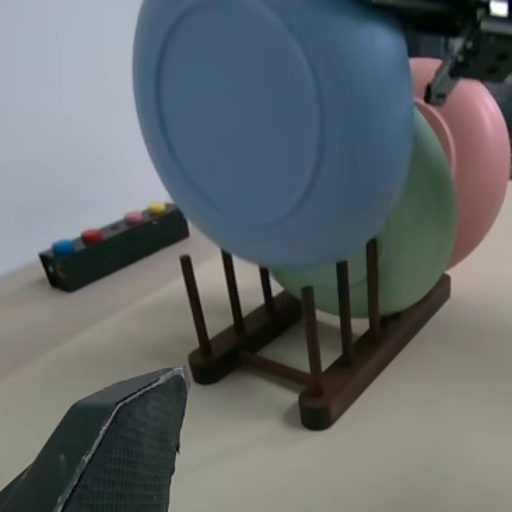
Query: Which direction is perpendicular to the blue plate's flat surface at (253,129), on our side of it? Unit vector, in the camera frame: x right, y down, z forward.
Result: (-0.60, 0.42, -0.68)
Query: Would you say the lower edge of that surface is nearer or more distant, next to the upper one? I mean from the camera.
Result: more distant
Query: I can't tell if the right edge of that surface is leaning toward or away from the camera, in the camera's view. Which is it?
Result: toward the camera
